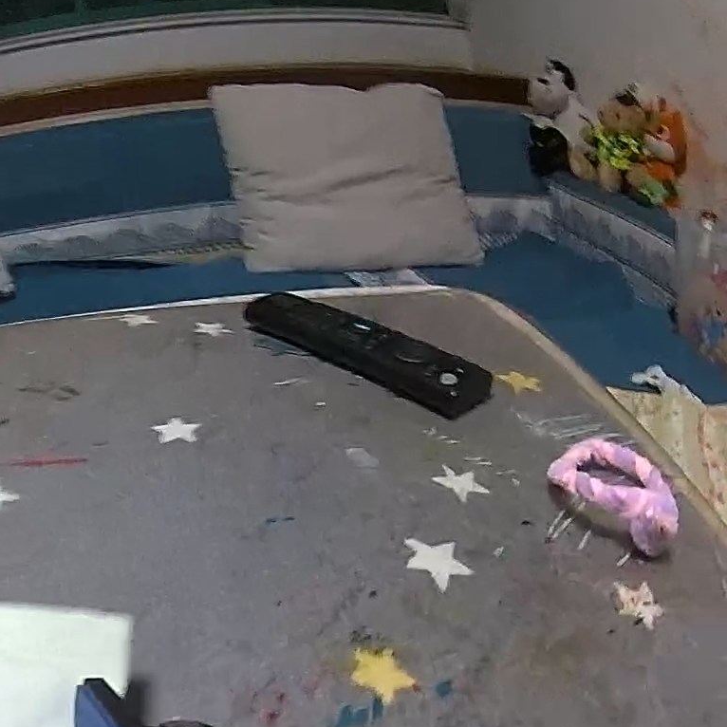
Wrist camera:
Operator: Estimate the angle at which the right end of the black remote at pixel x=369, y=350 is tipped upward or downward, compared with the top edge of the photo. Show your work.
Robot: Ends: right x=487, y=406; left x=247, y=300
Result: 24° down.
